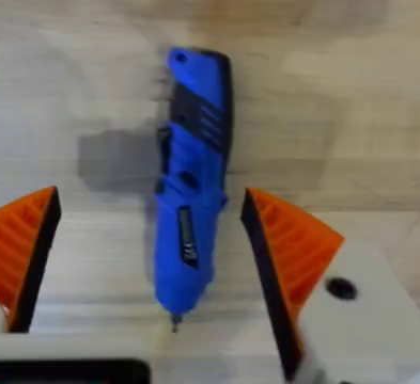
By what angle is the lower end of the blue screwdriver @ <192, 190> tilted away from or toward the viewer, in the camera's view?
14° away
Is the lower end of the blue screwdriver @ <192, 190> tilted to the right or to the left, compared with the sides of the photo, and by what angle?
7° left
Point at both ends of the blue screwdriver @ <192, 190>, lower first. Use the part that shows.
<175, 331> and <209, 49>
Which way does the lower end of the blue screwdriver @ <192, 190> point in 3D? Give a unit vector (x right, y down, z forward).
(-0.13, 0.97, 0.21)
